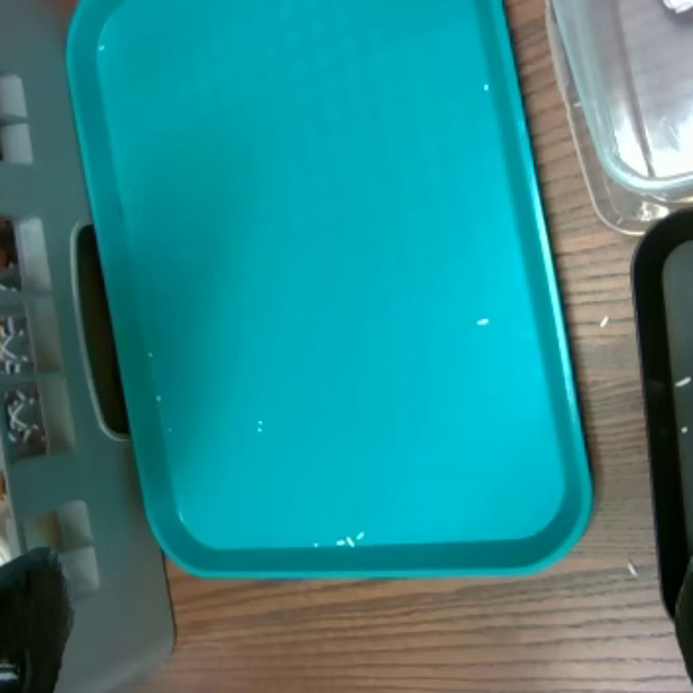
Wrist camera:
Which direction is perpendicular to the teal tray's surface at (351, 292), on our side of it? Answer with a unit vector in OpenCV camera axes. x=-0.49, y=0.07, z=-0.87
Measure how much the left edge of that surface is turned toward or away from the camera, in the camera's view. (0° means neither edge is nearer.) Away from the camera by 29°
